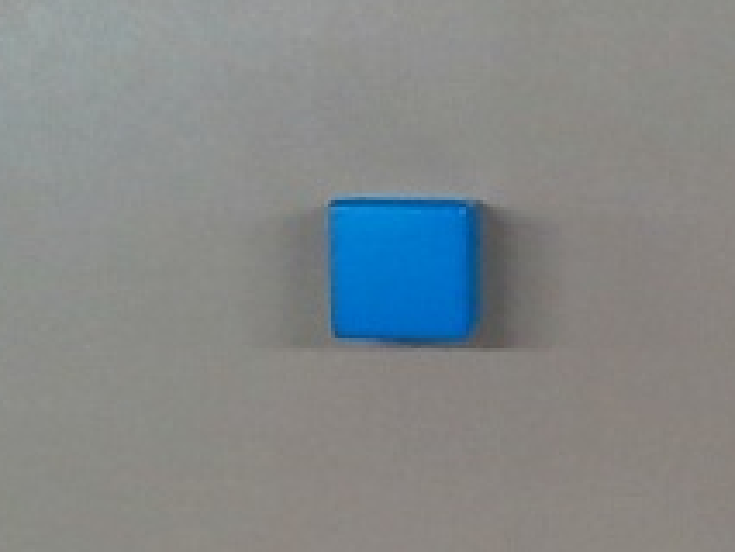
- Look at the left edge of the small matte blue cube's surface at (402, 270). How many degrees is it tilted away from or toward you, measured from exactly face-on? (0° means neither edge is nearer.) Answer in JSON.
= {"direction": "away", "degrees": 4}
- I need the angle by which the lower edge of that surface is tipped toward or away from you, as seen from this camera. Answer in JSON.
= {"direction": "away", "degrees": 5}
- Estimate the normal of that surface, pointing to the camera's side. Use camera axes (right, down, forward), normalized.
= x=-0.10, y=0.09, z=-0.99
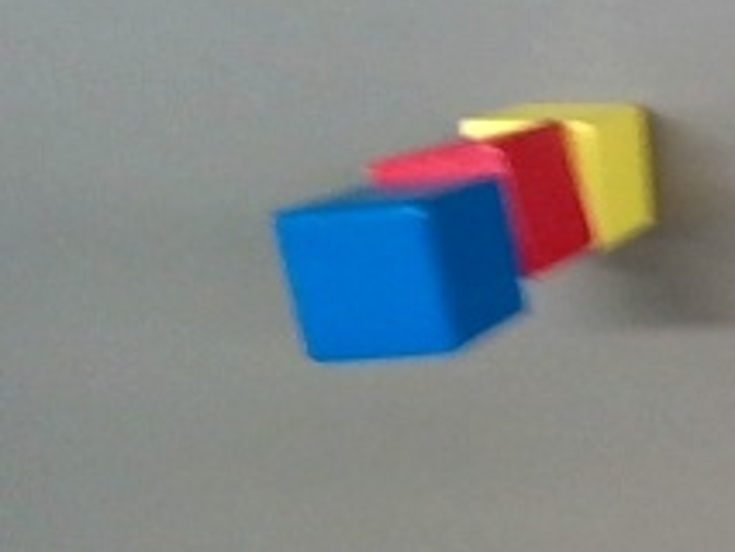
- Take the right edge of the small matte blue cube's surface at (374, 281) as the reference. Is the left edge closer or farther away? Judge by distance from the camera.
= Farther away.
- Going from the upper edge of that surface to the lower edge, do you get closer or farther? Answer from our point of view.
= Farther.
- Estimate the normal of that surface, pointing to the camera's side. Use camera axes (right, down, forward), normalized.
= x=-0.53, y=0.27, z=-0.80
